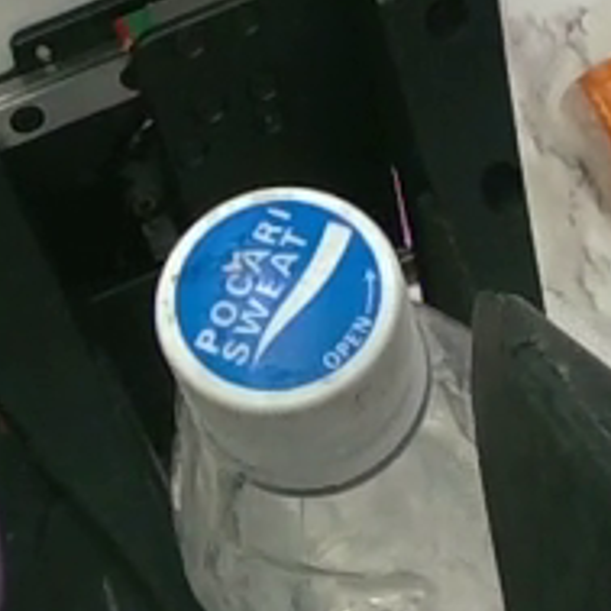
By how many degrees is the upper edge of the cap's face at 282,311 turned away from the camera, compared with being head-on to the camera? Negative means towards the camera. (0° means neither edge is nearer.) 17
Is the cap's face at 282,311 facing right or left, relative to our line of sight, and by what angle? 11° left.
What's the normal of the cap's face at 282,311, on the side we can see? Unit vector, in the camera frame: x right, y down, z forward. (-0.16, -0.30, -0.94)
